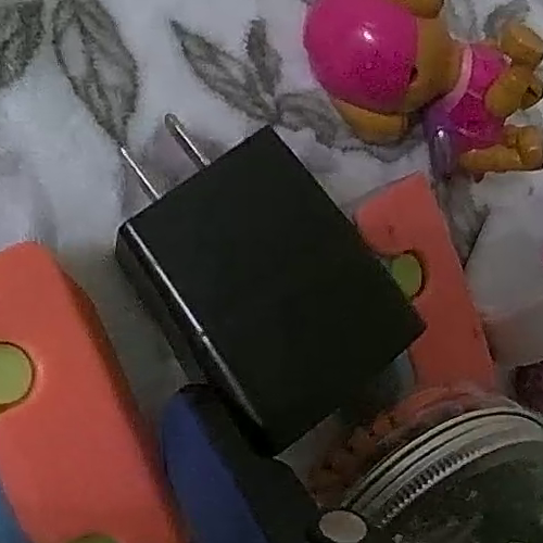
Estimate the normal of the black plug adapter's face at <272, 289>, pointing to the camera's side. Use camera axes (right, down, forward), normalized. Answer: x=0.29, y=-0.18, z=-0.94
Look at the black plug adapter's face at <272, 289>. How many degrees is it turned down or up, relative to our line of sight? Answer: up by 9°
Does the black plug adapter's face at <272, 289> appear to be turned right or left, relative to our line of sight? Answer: right
